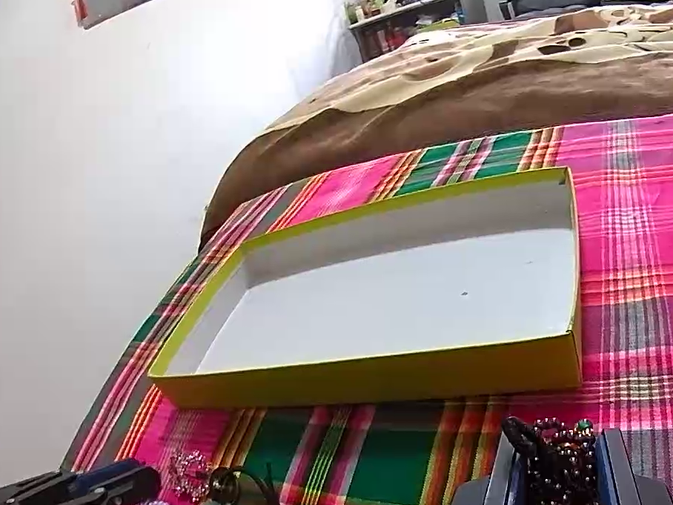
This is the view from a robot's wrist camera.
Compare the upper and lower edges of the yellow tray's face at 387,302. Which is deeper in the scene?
the upper edge
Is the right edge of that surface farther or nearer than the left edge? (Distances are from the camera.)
nearer
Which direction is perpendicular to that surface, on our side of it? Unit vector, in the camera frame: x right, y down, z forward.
(-0.45, -0.78, -0.43)
